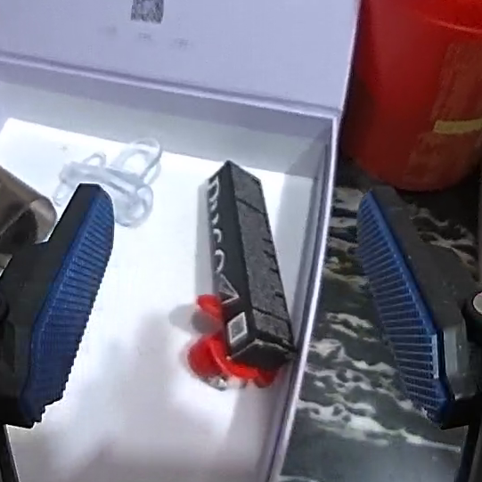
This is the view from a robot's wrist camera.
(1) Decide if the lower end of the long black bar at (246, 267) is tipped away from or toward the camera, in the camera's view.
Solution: toward
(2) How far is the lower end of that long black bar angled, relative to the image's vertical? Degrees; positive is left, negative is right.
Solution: -10
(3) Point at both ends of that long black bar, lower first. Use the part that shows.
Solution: (263, 371) and (228, 161)
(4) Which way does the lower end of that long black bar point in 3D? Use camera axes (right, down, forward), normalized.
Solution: [0.12, 0.73, -0.67]
